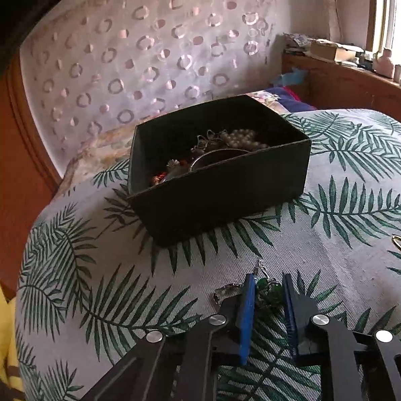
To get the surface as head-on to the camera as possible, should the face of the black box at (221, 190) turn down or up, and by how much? turn it up by 40 degrees
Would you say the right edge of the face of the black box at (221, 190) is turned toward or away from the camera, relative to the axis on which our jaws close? away
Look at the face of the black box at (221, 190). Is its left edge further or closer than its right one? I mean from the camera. closer
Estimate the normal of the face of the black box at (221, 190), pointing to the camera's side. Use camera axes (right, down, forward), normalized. (0.25, 0.64, -0.73)
